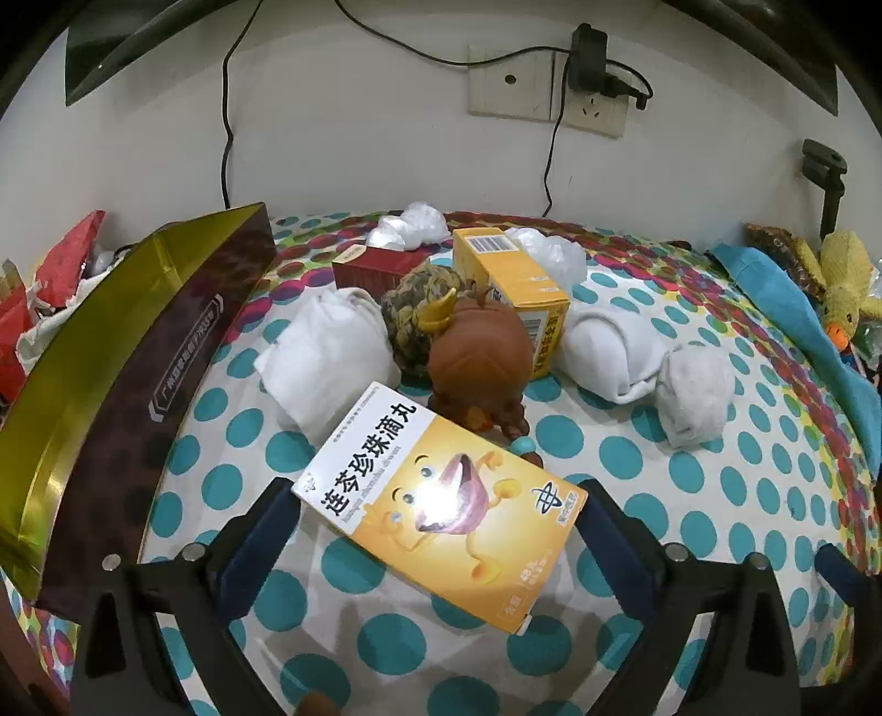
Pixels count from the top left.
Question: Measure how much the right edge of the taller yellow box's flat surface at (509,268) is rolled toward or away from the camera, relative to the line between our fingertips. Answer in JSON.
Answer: {"direction": "toward", "degrees": 1}

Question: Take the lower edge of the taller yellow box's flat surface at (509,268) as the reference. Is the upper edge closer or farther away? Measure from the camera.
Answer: Farther away.

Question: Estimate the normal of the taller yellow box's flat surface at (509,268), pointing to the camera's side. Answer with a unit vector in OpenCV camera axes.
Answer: [0.01, -0.71, -0.71]

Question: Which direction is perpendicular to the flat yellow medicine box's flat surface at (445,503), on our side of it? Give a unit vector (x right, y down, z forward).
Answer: [-0.02, -0.58, -0.82]

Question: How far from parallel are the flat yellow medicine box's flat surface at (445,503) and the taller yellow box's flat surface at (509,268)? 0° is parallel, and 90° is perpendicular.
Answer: 10 degrees.

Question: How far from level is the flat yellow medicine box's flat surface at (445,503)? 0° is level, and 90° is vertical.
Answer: 11 degrees.

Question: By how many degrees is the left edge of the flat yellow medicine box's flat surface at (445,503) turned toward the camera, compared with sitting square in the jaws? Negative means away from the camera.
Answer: -2

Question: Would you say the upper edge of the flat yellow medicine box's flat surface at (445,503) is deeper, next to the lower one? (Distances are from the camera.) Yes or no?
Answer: Yes.

